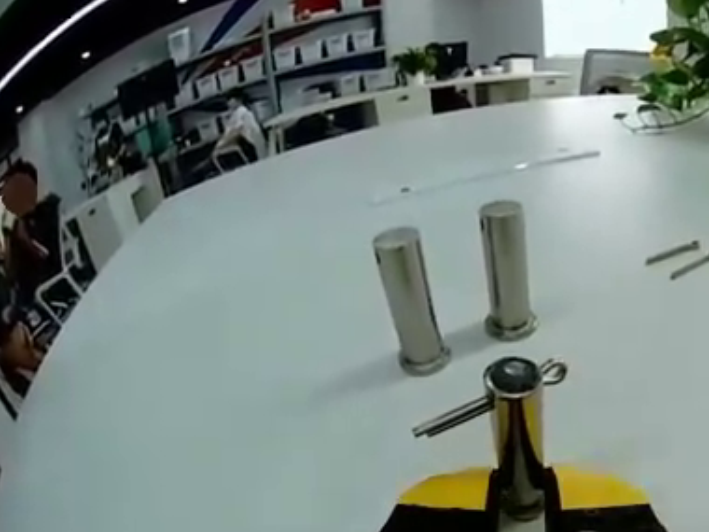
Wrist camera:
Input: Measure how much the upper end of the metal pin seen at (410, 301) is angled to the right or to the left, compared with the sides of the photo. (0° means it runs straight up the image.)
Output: 14 deg to the left.
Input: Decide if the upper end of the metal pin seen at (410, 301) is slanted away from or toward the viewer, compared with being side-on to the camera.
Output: Toward the viewer.
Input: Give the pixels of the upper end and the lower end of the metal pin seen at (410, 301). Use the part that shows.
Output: (393, 228) and (428, 374)
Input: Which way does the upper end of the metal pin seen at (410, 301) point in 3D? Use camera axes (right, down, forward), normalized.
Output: (-0.26, -0.87, -0.42)
